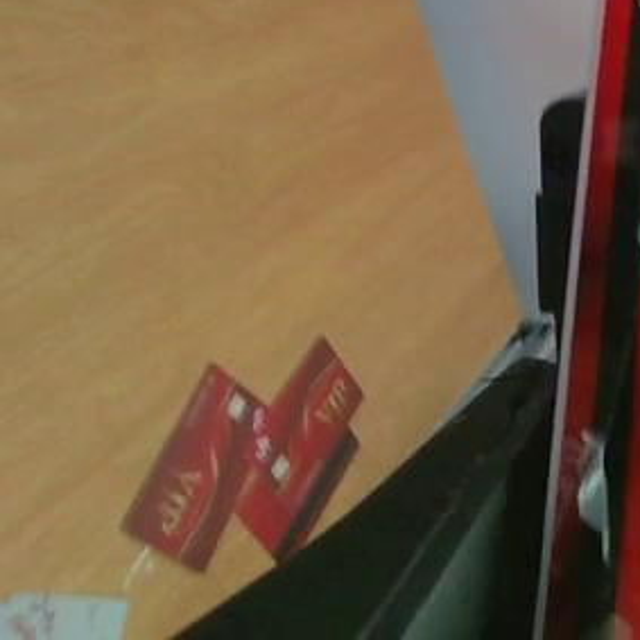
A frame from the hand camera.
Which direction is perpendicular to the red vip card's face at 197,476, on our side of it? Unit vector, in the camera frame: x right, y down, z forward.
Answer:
[0.76, -0.10, -0.64]
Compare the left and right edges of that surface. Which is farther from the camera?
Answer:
the right edge
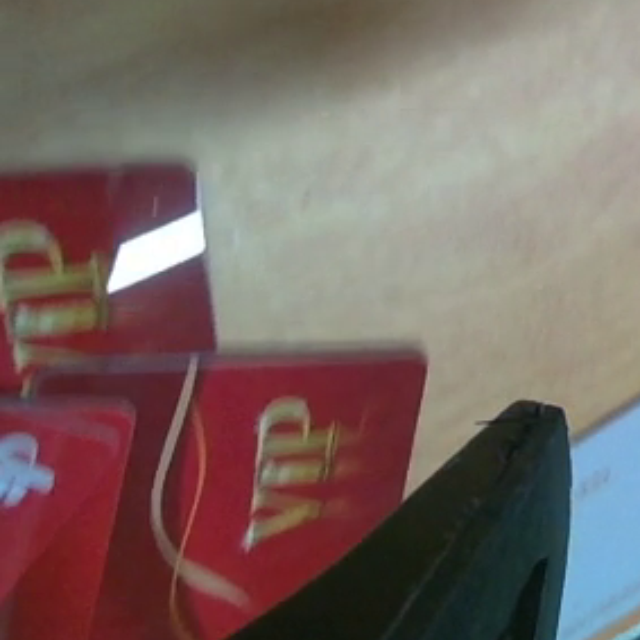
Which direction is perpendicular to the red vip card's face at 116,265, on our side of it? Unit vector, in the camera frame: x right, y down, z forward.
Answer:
[0.10, 0.55, -0.83]
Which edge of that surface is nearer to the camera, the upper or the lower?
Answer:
the upper edge
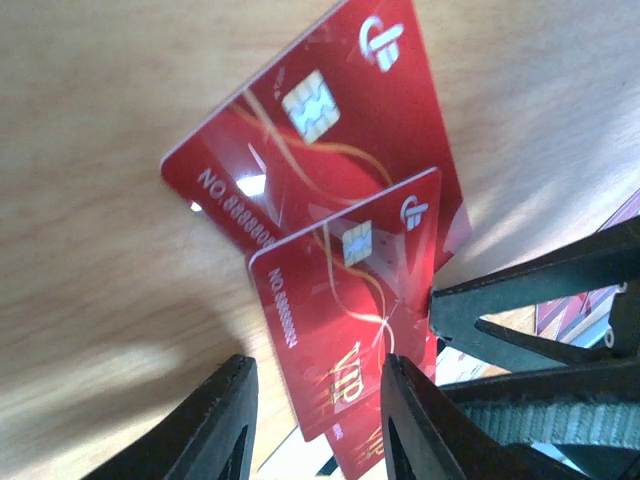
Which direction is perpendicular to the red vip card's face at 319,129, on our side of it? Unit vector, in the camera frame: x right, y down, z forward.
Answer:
[0.54, 0.49, -0.68]
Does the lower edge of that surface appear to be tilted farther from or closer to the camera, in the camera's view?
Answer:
farther
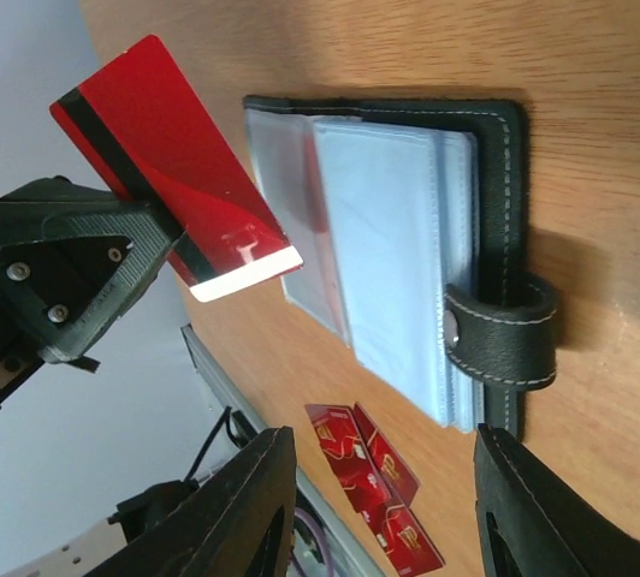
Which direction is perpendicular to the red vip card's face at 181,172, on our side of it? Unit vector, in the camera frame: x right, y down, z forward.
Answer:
[-0.27, 0.55, -0.79]
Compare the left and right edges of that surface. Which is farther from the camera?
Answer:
the left edge
